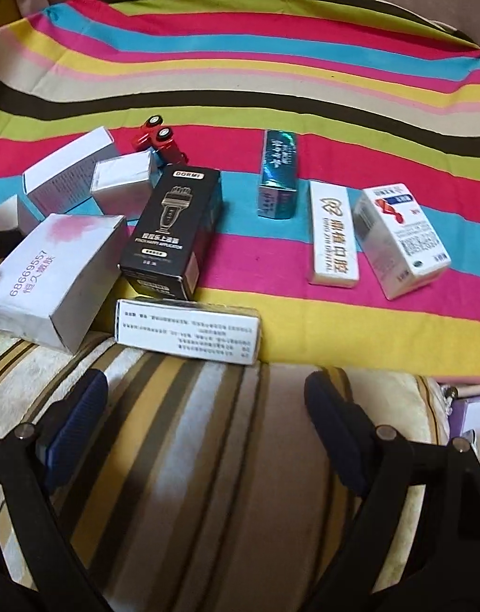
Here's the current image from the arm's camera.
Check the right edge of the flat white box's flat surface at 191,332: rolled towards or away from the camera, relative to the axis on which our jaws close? towards
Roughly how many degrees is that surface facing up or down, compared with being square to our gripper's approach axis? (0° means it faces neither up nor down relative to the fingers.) up by 13°
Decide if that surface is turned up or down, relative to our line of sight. down
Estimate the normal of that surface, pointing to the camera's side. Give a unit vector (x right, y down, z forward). (-0.04, 0.07, -1.00)
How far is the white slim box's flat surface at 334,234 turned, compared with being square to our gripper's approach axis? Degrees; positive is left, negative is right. 6
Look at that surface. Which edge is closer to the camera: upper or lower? lower
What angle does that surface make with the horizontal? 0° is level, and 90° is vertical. 1°
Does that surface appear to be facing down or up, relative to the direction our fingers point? up
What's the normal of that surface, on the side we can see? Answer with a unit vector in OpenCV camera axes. (0.03, -0.34, -0.94)
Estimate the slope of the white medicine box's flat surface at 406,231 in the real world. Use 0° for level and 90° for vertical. 1°
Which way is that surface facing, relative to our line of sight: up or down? up
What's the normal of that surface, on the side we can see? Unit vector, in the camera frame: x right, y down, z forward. (0.01, -0.33, -0.94)
